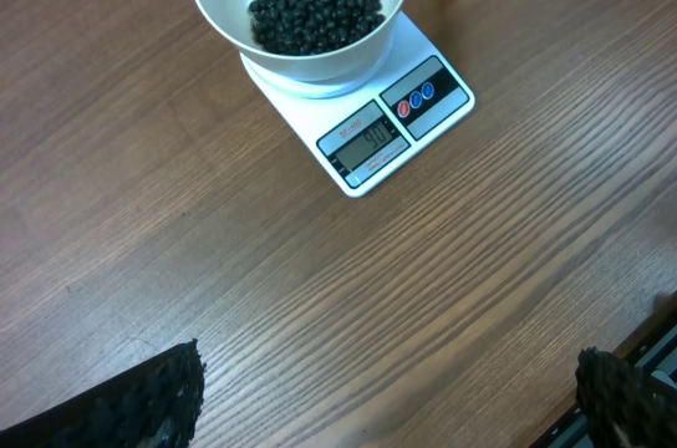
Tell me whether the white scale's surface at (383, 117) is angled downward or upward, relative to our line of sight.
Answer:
upward
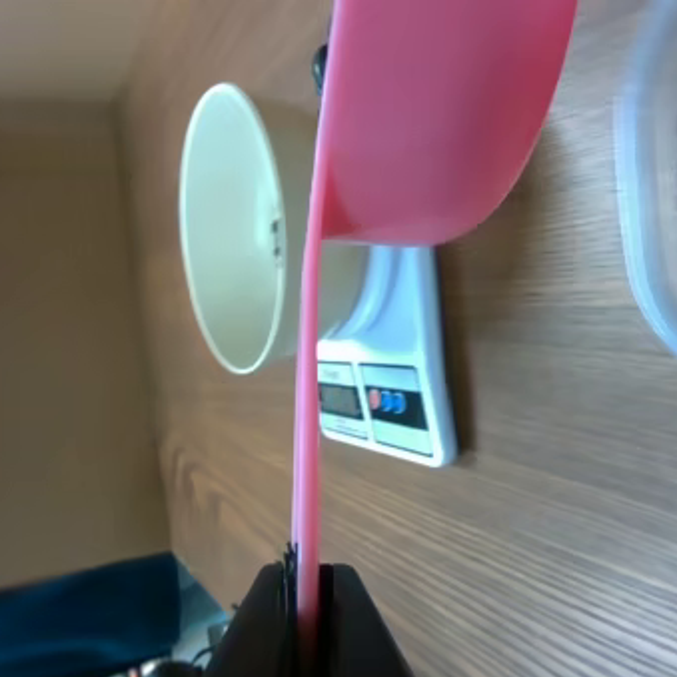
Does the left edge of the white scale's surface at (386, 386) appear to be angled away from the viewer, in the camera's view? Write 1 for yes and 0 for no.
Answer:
1
